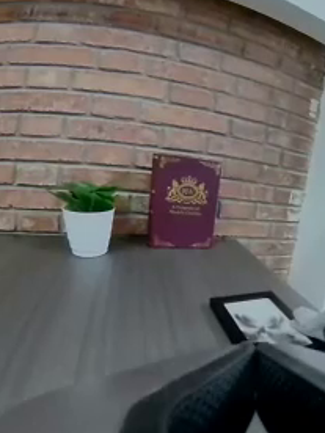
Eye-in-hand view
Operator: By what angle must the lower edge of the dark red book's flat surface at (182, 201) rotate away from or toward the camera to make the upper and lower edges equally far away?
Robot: turn it toward the camera by 9 degrees
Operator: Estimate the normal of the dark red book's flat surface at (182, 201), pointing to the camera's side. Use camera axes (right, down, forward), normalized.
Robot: x=0.05, y=0.21, z=-0.98
